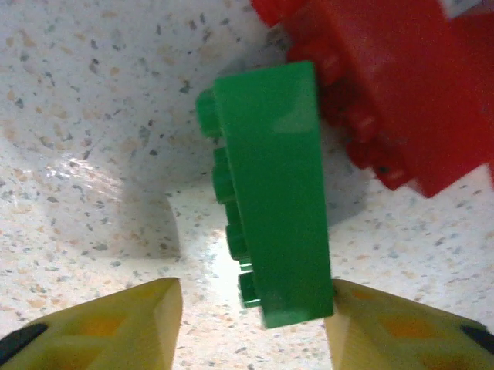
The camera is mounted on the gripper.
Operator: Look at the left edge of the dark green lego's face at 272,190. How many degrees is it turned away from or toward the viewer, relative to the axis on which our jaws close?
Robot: 4° toward
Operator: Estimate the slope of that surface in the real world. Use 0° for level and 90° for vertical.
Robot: 4°
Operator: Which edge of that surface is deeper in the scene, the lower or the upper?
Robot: lower
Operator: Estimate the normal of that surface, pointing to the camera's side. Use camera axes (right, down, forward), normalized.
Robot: [0.05, 0.36, -0.93]
